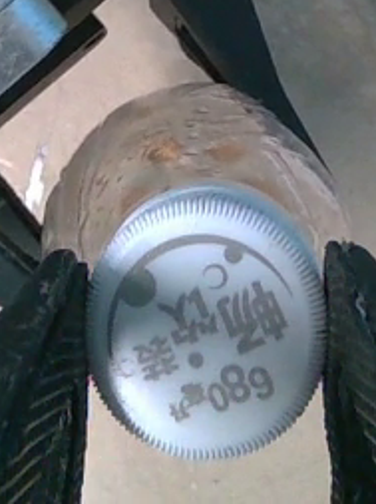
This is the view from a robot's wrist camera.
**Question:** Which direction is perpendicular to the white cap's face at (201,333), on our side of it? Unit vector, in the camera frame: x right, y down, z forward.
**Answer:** [0.00, 0.21, -0.98]

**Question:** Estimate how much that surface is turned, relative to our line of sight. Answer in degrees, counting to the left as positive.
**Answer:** -1

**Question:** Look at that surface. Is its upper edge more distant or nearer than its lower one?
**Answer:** Nearer.

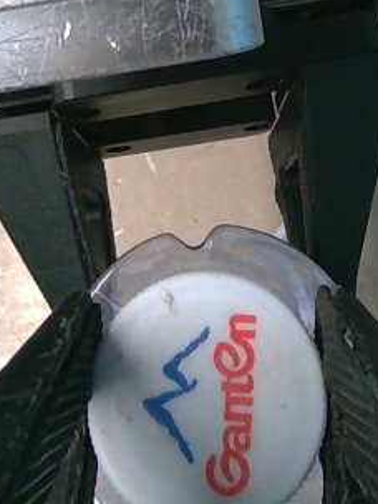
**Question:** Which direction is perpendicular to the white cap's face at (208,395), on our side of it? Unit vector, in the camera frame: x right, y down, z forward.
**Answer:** [-0.06, -0.05, -1.00]

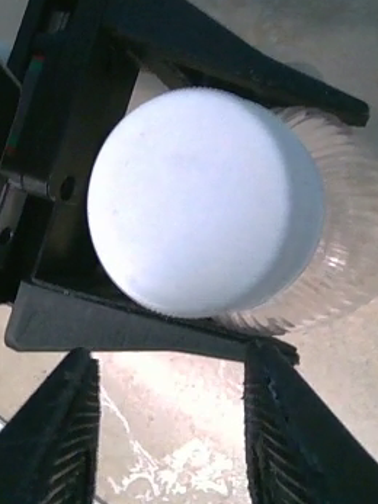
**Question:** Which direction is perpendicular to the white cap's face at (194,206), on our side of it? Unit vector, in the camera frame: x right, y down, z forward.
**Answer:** [-0.30, 0.00, -0.96]

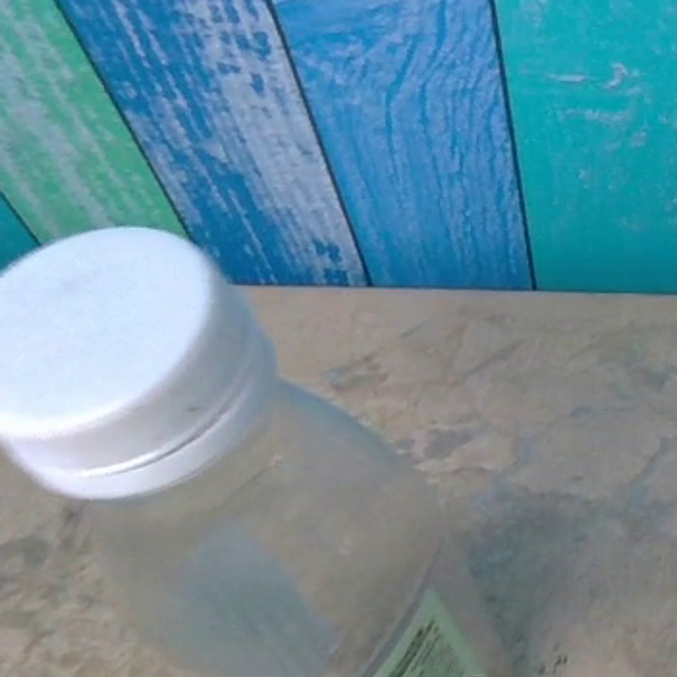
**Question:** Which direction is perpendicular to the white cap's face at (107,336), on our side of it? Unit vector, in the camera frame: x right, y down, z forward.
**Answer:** [-0.31, -0.60, -0.74]

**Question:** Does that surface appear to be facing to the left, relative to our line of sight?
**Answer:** Yep.

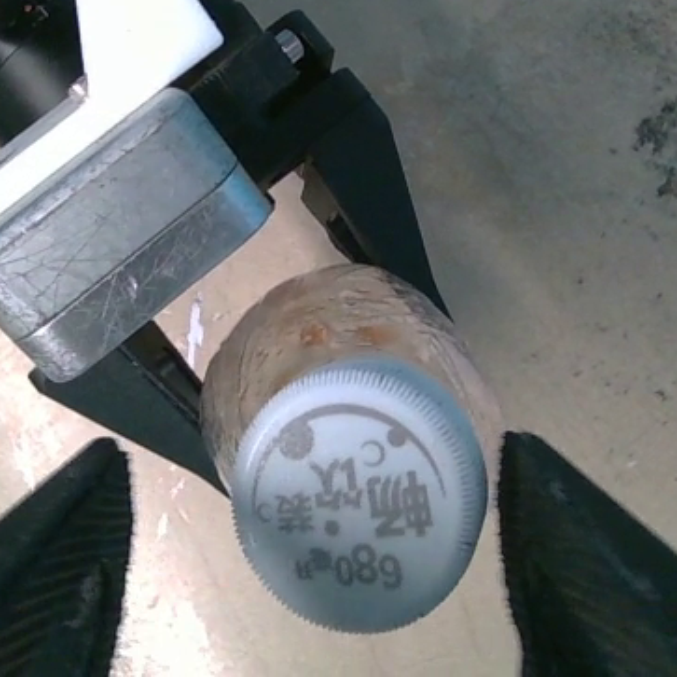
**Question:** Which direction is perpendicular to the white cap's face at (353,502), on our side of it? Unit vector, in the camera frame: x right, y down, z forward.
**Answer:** [-0.06, 0.14, -0.99]

